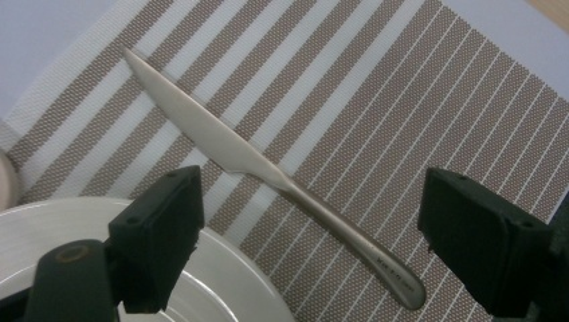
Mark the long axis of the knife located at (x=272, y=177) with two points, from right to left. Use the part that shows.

(x=430, y=294) and (x=114, y=61)

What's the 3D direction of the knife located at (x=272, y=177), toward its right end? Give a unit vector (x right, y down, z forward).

[0.80, 0.59, 0.00]

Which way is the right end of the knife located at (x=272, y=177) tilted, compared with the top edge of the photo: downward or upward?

Downward

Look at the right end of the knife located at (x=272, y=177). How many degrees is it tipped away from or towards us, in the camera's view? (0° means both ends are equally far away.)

0 degrees

